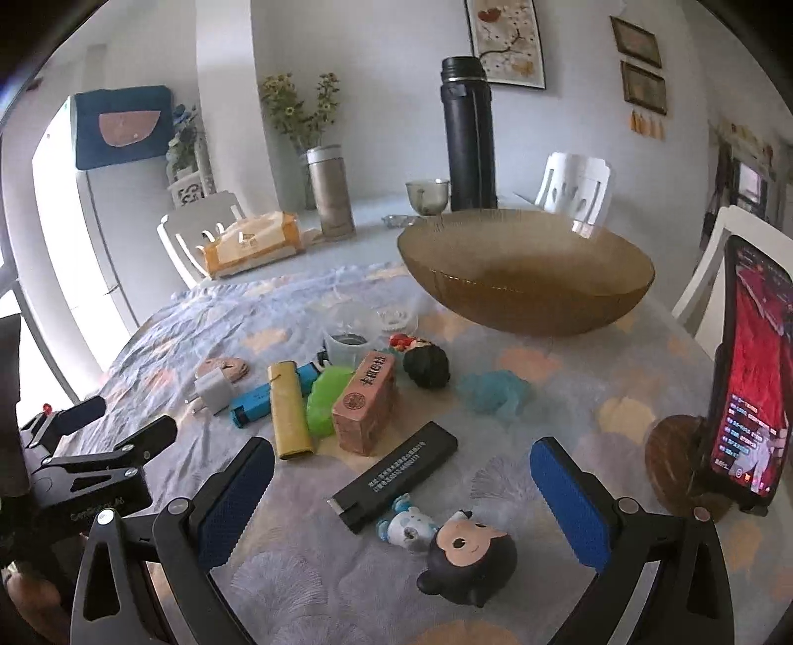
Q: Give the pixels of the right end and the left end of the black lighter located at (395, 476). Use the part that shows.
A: (447, 428) and (341, 520)
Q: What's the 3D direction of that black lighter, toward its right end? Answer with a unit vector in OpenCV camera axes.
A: x=0.72, y=-0.44, z=0.54
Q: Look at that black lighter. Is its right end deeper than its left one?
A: Yep
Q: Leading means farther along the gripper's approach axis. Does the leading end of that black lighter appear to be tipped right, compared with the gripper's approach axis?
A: Yep
